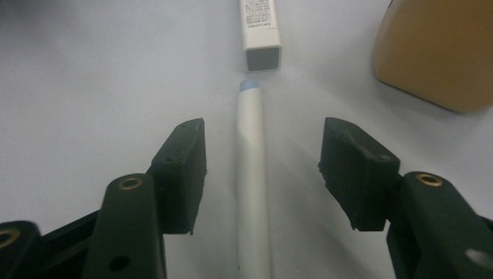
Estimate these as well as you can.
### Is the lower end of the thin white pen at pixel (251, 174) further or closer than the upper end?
closer

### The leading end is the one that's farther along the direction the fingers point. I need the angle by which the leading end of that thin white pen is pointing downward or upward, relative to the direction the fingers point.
47 deg upward

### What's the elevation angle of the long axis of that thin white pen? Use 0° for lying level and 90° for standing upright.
1 deg

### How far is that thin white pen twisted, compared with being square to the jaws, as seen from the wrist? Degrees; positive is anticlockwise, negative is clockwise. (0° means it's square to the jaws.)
1

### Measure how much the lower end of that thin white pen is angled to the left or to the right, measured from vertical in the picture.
1 deg to the right

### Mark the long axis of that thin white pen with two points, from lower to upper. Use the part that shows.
(254, 278) and (249, 79)

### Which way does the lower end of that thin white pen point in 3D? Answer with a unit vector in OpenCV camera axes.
x=0.01, y=0.91, z=-0.42

